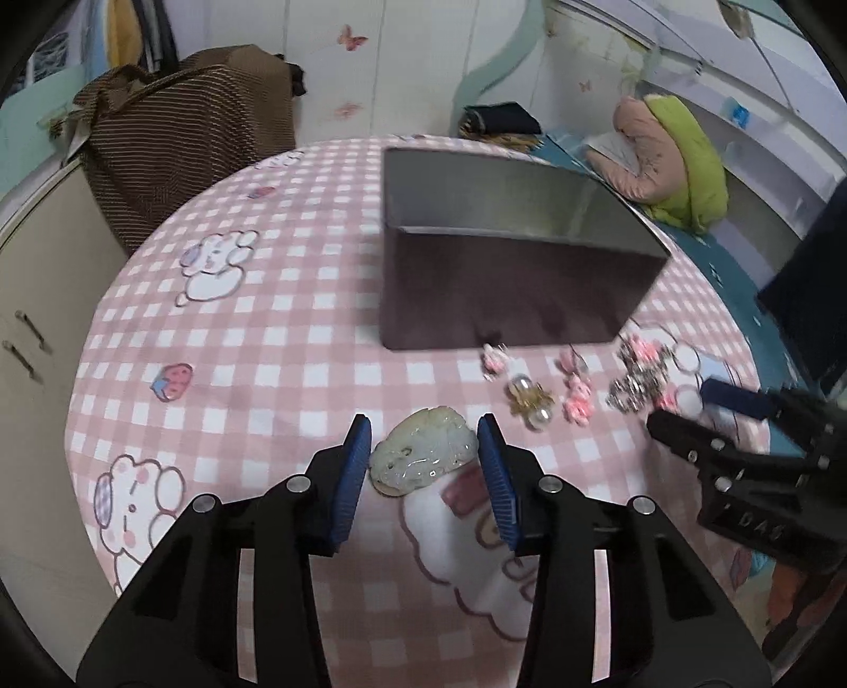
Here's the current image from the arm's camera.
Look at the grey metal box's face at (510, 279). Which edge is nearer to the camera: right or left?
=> Left.
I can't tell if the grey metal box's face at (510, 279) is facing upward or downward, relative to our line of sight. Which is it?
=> Down.
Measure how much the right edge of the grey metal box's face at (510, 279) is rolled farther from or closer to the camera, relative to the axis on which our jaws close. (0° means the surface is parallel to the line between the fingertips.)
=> Farther by 6 degrees.
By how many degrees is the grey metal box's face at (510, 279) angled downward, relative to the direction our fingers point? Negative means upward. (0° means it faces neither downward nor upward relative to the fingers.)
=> 36
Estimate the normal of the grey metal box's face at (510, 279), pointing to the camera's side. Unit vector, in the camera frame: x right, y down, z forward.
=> [0.10, 0.79, -0.61]
